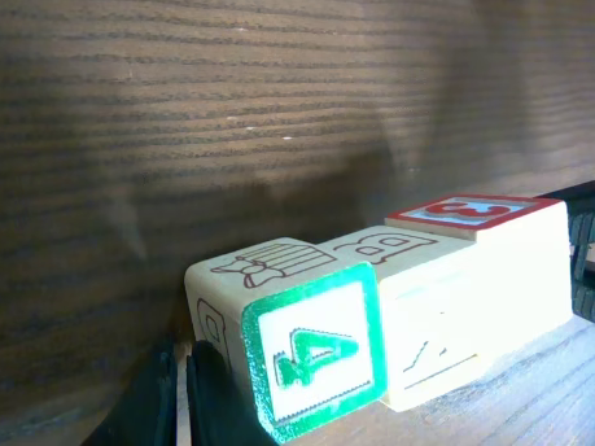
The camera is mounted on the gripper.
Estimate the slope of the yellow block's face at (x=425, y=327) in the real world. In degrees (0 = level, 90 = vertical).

10 degrees

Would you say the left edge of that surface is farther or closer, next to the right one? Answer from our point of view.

closer

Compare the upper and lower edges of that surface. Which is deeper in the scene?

lower

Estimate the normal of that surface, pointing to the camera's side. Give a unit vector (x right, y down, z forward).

[0.59, 0.13, -0.79]

